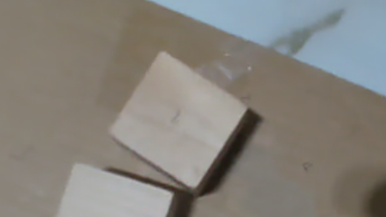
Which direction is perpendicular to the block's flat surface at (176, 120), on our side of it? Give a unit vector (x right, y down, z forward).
[-0.03, -0.21, -0.98]
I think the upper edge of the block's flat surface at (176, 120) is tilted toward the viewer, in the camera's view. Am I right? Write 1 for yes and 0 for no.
0
